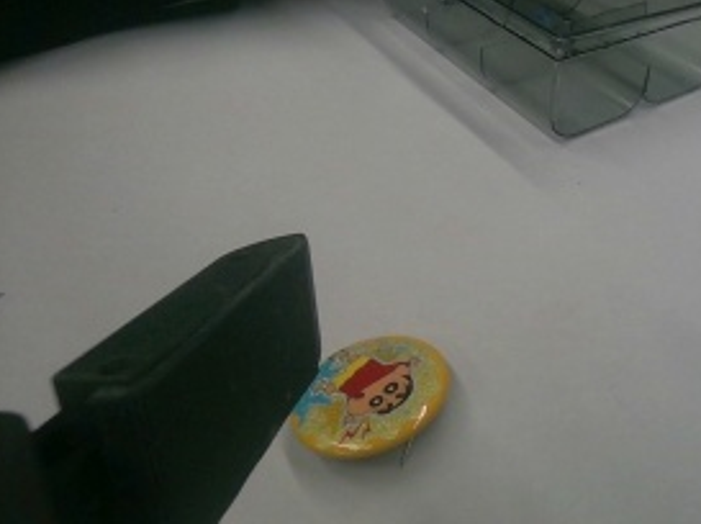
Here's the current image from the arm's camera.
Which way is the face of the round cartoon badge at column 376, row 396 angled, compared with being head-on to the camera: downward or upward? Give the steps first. Normal (right, down, forward): (-0.21, -0.81, -0.55)
Result: Up
